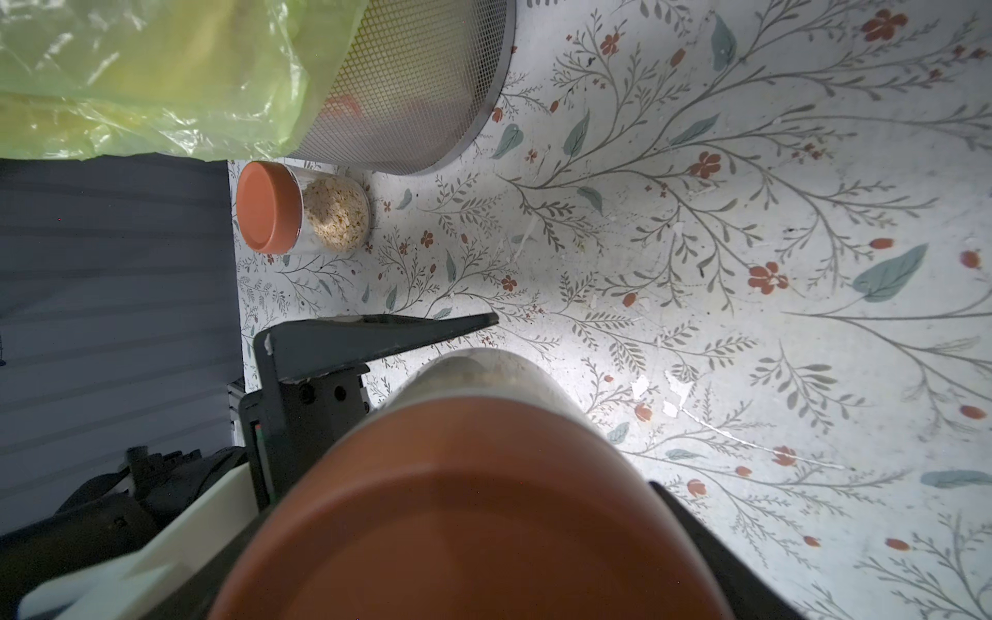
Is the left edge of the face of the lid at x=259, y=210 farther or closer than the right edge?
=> farther
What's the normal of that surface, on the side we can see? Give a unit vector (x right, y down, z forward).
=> (-0.49, 0.15, -0.86)
